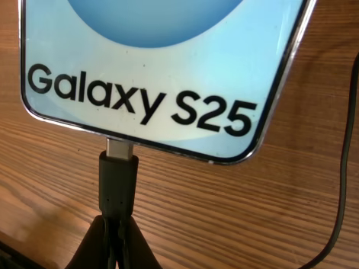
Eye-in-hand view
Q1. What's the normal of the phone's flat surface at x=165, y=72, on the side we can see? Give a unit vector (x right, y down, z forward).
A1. (-0.07, 0.22, -0.97)

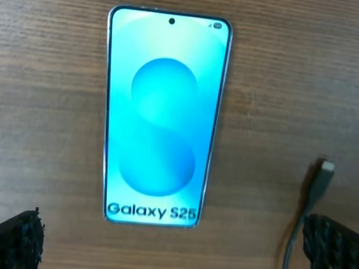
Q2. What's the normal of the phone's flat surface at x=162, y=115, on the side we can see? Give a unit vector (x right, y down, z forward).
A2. (0.05, 0.37, -0.93)

